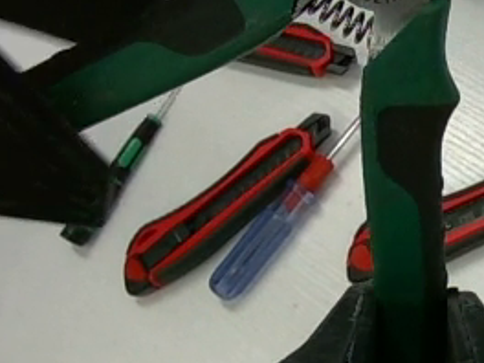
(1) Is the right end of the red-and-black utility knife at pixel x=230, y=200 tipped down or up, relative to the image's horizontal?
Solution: up
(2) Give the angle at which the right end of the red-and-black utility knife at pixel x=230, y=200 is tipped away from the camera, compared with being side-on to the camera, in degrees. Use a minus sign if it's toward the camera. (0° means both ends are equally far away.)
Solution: -10
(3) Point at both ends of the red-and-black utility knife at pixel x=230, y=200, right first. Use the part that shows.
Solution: x=330, y=119 and x=124, y=286
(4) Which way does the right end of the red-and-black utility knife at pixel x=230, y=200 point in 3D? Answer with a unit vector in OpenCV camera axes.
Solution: x=0.76, y=-0.63, z=-0.14
